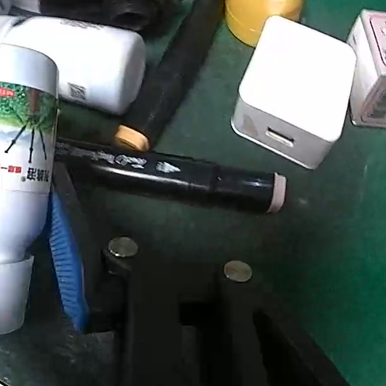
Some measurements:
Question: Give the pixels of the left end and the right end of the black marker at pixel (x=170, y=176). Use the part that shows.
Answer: (x=54, y=149) and (x=284, y=199)

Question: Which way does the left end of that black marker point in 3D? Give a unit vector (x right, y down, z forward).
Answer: (-0.97, -0.23, -0.08)

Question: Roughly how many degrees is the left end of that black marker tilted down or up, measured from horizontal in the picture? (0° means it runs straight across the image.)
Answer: 12 degrees up

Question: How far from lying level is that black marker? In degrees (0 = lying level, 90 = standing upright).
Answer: 3 degrees

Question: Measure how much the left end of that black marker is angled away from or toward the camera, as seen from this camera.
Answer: 1 degree toward

